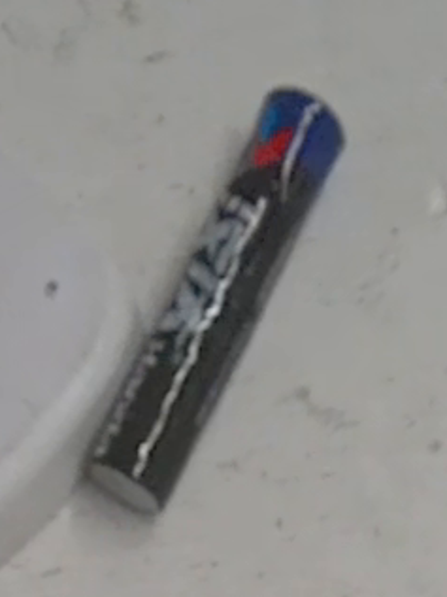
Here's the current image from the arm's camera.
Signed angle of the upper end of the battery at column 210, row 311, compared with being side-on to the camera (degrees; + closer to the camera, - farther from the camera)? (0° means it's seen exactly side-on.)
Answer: -22
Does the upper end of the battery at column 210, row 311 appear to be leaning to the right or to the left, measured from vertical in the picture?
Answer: To the right.
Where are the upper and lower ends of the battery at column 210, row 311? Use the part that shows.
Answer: column 315, row 96 and column 119, row 500
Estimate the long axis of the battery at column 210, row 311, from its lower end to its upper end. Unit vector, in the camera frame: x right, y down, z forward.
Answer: (0.44, -0.81, 0.38)
